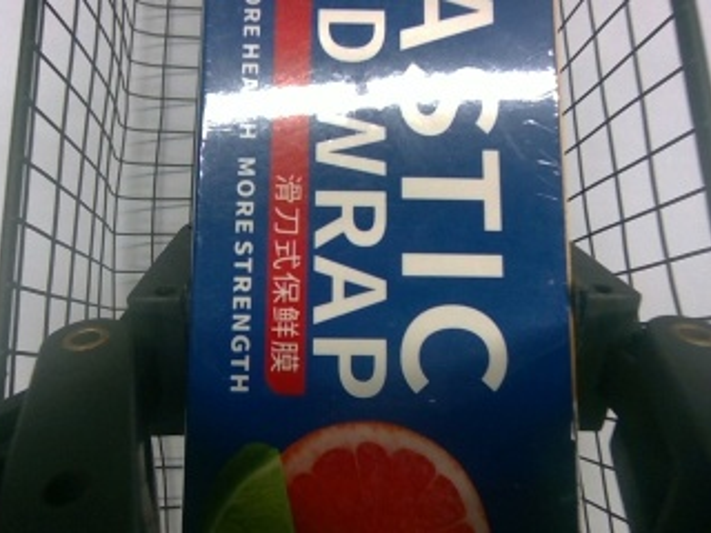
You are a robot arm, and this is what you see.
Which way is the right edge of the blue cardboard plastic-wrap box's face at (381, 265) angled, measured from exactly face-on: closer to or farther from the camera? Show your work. Normal (right, down, forward): [0.10, -0.14, -0.99]
Result: farther
